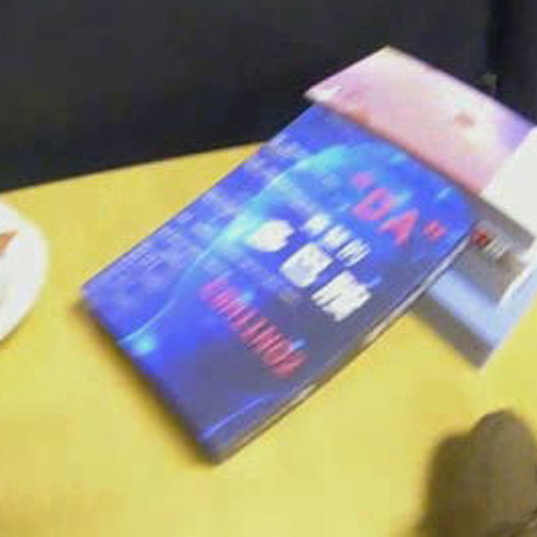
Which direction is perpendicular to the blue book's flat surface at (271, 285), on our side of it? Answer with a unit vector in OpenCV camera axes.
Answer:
(-0.07, -0.56, -0.83)
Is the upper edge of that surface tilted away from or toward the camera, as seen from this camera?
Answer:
away
